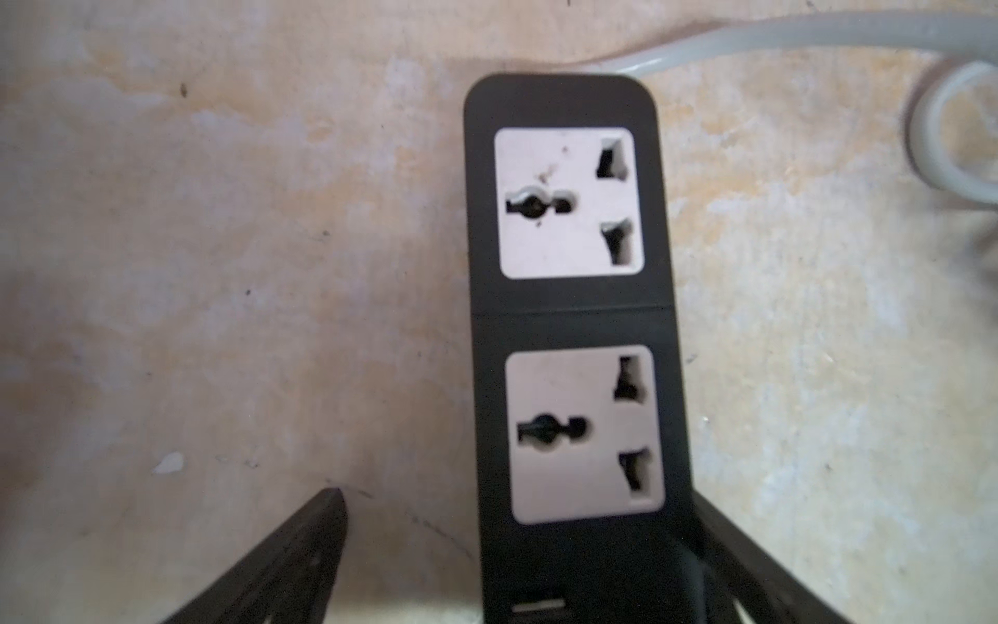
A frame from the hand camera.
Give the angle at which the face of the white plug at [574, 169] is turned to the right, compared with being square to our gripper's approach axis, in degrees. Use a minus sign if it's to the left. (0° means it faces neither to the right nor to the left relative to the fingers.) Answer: 8
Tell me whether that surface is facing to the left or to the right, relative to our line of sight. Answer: To the right
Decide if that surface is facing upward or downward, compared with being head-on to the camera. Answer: Upward
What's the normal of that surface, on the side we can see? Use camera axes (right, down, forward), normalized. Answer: x=0.10, y=-0.10, z=-0.99
